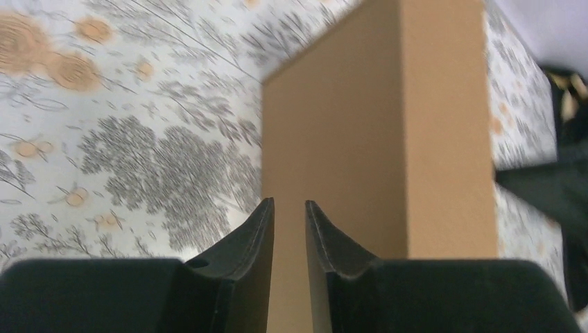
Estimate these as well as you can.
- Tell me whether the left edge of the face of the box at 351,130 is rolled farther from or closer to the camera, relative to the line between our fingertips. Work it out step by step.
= Normal (right, down, forward): (-0.88, -0.04, -0.48)
Line between the fingertips: (1.00, 0.00, 0.00)
Result: Farther
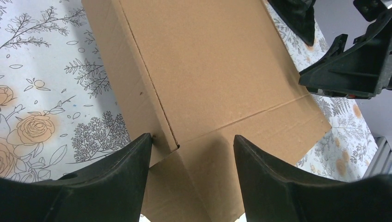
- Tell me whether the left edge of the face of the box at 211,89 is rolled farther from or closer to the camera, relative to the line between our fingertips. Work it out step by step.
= Normal (right, down, forward): (0.54, -0.39, -0.74)
Line between the fingertips: (1.00, 0.00, 0.00)
Result: Closer
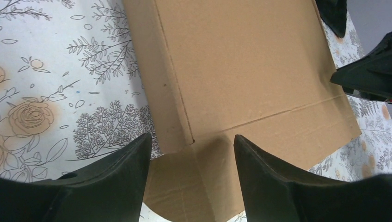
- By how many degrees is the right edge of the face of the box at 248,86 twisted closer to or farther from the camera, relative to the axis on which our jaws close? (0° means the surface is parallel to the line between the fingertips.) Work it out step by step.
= Normal (right, down, forward): (0.48, -0.23, -0.85)
Line between the fingertips: (1.00, 0.00, 0.00)
Result: Farther by 29 degrees
